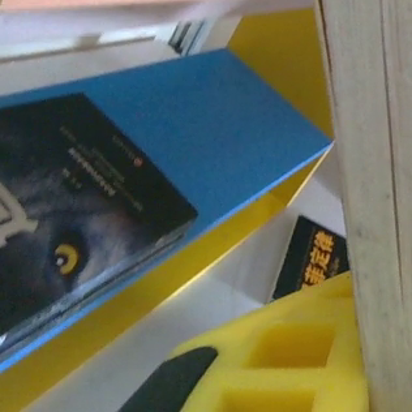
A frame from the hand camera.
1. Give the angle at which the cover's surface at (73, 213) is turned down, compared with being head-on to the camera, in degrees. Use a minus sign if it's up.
-35
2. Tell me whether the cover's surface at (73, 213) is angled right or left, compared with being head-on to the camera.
Right.
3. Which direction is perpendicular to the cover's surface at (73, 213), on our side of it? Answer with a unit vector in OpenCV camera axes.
(0.42, -0.55, -0.72)
